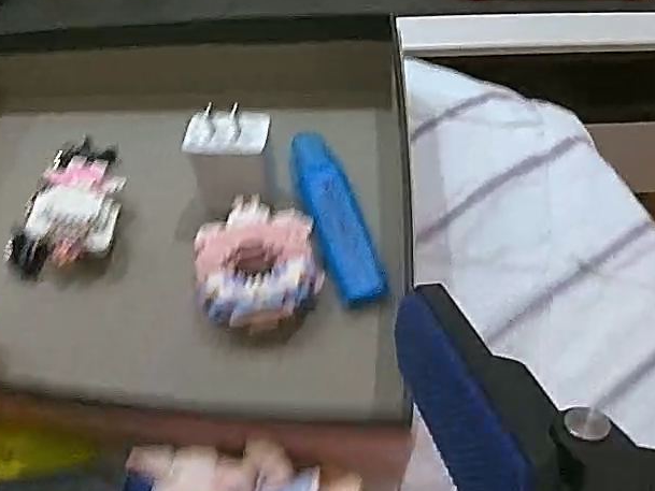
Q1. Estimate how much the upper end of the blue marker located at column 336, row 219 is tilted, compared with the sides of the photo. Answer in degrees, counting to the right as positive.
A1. -22

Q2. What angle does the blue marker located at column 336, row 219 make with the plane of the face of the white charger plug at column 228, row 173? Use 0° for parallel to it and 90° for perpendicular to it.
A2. 66 degrees

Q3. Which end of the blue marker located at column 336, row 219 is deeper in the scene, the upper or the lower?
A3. the upper end

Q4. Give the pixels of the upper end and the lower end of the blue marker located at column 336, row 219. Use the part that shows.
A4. column 301, row 132 and column 370, row 307

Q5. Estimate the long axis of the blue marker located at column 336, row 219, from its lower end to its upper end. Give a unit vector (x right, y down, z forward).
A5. x=-0.31, y=-0.81, z=0.51

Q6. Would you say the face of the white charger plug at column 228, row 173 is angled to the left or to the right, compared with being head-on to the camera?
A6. to the left

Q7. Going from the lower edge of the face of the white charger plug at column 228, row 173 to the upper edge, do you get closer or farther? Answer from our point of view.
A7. closer

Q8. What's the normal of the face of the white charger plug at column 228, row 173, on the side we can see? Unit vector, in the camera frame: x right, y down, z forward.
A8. x=-0.09, y=0.78, z=-0.62

